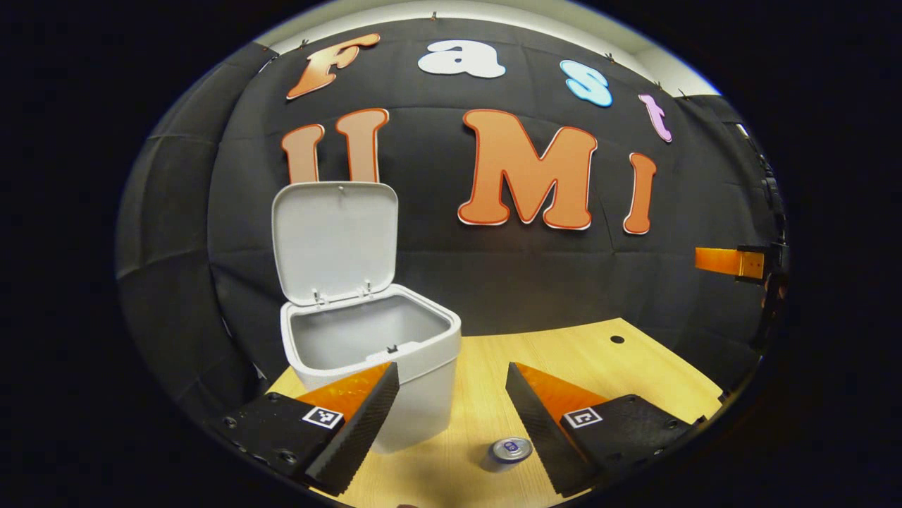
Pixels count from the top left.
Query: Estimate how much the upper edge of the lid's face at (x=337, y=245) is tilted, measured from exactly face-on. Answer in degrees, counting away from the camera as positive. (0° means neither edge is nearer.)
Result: -13
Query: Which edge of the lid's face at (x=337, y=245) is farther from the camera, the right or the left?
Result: right
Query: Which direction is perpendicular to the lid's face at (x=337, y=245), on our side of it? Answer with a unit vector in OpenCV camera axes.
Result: x=0.71, y=0.26, z=-0.66
